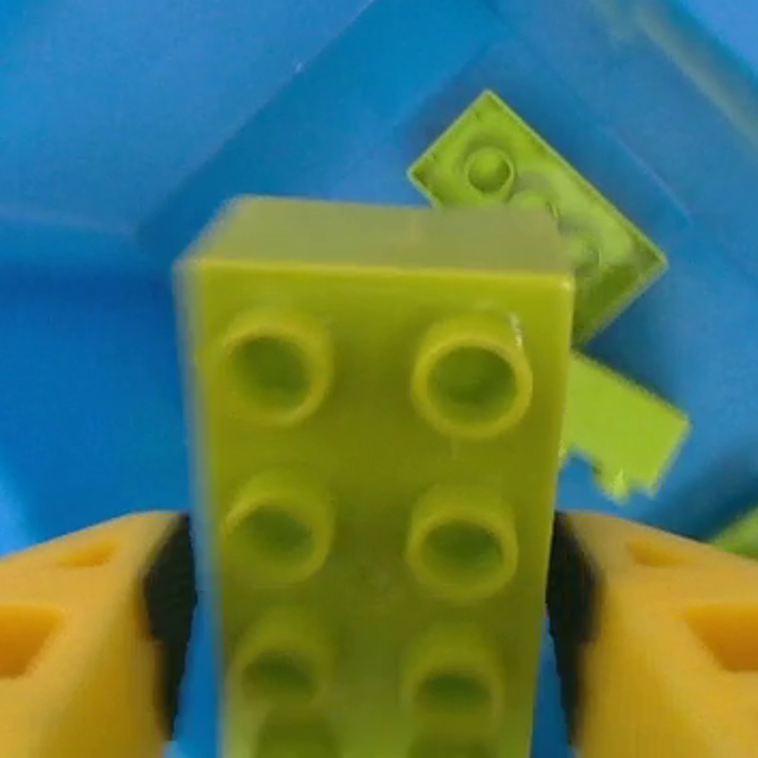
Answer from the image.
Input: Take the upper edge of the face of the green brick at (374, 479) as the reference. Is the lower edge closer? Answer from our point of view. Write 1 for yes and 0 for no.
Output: 0
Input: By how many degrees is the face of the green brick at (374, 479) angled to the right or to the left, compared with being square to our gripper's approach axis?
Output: 4° to the left.
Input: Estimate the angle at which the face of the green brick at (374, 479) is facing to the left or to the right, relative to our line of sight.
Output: 4° to the left.
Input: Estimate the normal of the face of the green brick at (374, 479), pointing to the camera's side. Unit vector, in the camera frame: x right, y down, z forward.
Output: [-0.06, 0.42, -0.91]
